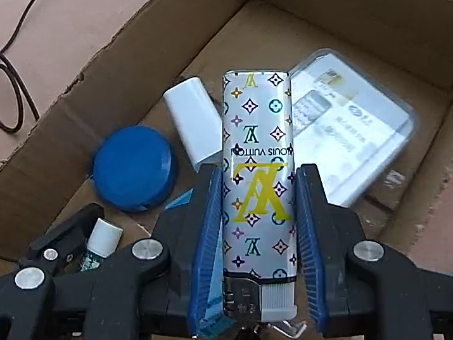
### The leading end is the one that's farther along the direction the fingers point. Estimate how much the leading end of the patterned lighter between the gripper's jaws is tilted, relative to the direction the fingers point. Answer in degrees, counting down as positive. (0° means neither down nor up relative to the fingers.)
-54

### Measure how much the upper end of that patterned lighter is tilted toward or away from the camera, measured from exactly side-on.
4 deg away.

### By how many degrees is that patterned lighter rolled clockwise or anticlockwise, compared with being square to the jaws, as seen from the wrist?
2 deg anticlockwise.

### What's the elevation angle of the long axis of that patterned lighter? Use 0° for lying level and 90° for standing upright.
11 deg.

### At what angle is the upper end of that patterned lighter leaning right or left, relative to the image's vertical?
2 deg left.

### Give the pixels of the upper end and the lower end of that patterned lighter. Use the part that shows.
x=254, y=70 and x=263, y=323

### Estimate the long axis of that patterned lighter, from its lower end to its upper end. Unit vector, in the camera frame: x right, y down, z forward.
x=-0.01, y=-0.99, z=0.13

